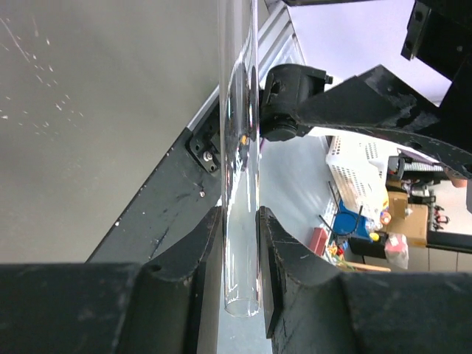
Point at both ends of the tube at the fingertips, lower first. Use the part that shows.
(241,316) and (238,0)
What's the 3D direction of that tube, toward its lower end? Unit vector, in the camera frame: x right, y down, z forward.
(0.01, 1.00, 0.02)
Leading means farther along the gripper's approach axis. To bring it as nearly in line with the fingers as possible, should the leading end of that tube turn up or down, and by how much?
Turn it 41° down.
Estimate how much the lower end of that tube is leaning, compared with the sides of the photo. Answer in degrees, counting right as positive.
0
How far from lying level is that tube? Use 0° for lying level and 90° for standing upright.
0°.
